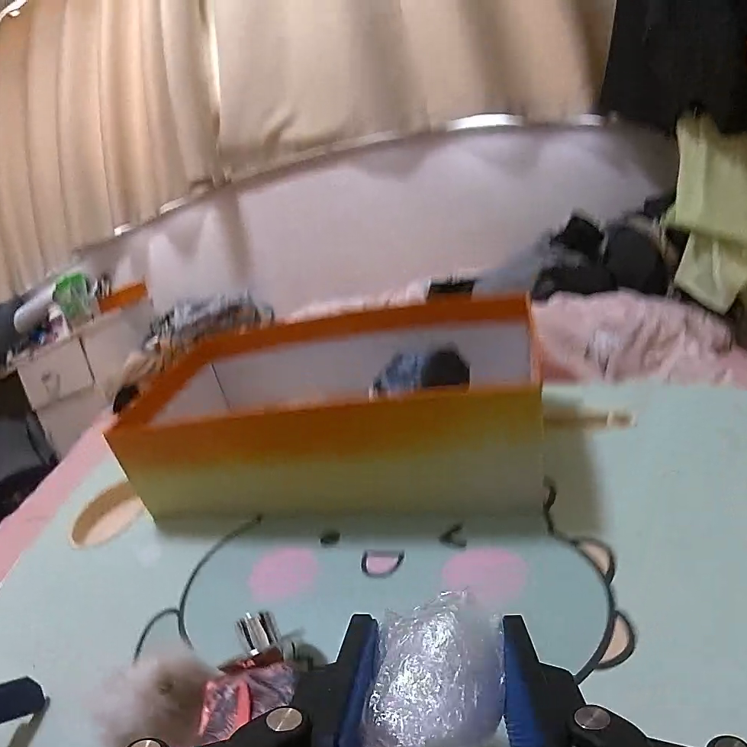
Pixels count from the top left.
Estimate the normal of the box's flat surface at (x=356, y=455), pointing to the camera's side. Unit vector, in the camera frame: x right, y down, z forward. (-0.20, 0.49, -0.85)
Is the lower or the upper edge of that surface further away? Lower
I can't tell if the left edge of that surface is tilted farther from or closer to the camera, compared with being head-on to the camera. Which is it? Farther
